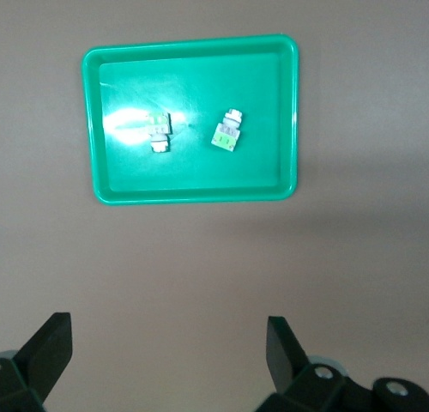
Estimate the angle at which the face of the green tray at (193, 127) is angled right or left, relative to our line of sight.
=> 3 degrees left
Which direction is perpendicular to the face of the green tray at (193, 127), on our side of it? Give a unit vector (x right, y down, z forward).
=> (0.01, 0.19, -0.98)
